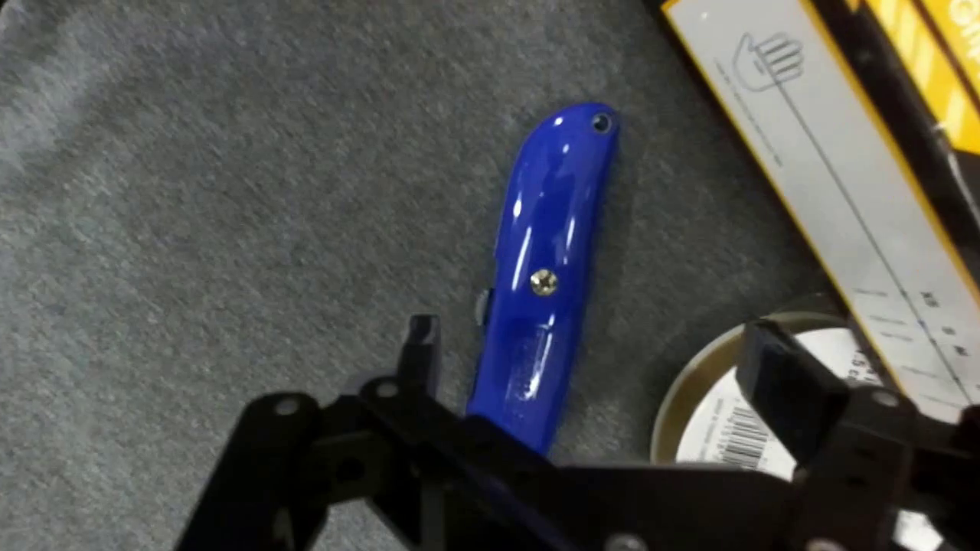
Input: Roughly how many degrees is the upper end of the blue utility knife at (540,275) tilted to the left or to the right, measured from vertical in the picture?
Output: Right by 9°
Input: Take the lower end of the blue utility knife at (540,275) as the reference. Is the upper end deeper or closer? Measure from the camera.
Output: Closer
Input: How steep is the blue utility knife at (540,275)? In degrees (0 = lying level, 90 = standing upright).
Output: 0°
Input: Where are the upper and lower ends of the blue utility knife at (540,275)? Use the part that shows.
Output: (569,99) and (511,449)
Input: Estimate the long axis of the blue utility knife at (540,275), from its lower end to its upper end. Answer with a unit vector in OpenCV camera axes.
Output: x=0.15, y=-0.97, z=-0.17
